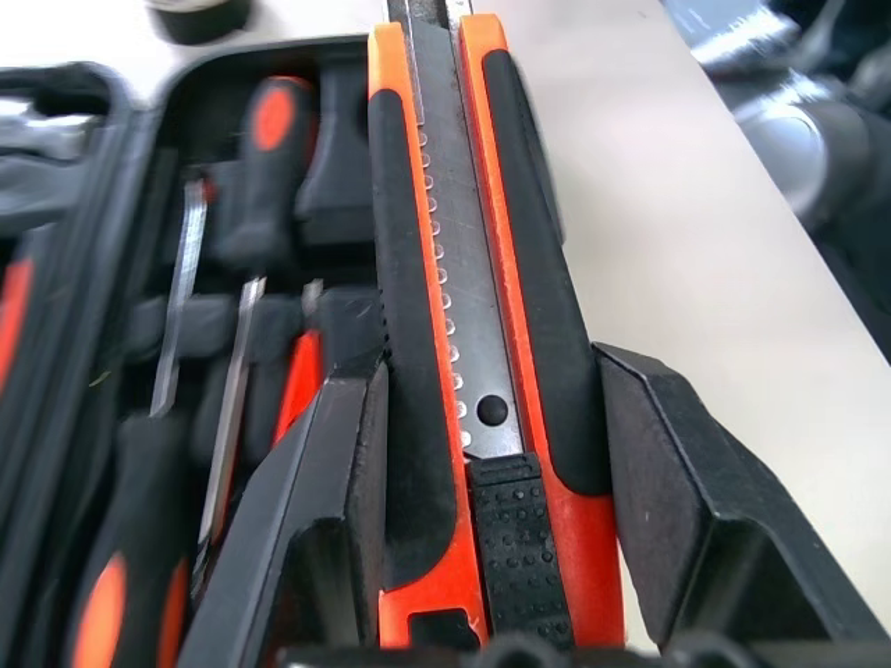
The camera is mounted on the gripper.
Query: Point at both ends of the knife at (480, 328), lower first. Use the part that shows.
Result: (524, 652) and (434, 3)
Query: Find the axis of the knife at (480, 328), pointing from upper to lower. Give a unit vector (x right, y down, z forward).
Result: x=0.10, y=0.90, z=-0.43
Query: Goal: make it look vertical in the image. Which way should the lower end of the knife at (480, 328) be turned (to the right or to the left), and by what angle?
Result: turn it 8 degrees left
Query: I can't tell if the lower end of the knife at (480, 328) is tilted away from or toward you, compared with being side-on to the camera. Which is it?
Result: toward
